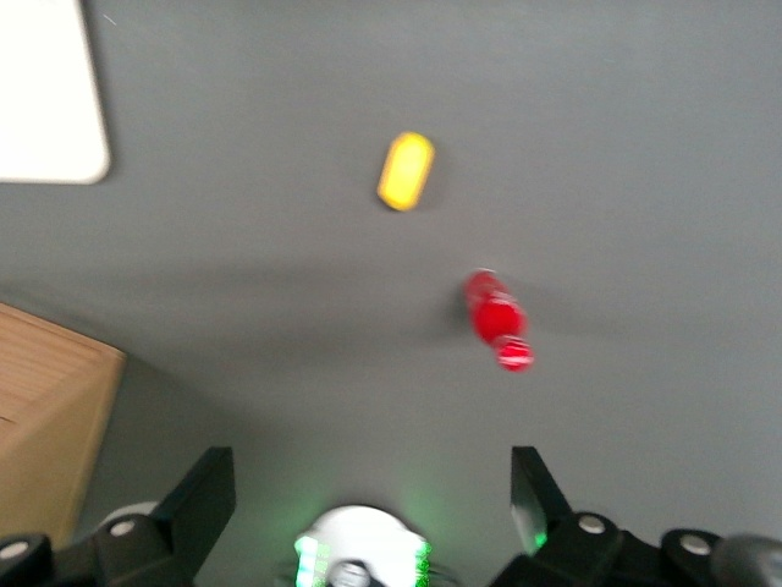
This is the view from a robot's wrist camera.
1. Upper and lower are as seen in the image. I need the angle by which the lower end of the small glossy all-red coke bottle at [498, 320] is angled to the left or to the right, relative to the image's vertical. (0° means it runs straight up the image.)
26 degrees to the right.
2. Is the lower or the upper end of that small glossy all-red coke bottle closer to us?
The lower end.
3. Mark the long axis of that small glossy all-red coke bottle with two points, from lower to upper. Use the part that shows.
[522, 371] and [474, 271]
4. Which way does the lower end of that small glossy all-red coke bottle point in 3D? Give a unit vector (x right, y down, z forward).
(0.04, 0.46, -0.89)
